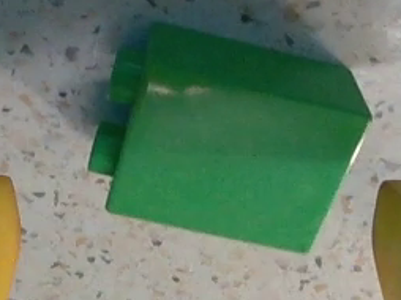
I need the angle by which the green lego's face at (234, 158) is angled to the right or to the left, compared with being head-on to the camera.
right by 4°
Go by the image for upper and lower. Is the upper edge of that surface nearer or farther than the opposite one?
nearer
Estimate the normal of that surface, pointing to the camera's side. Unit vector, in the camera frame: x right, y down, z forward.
[0.01, 0.61, -0.79]
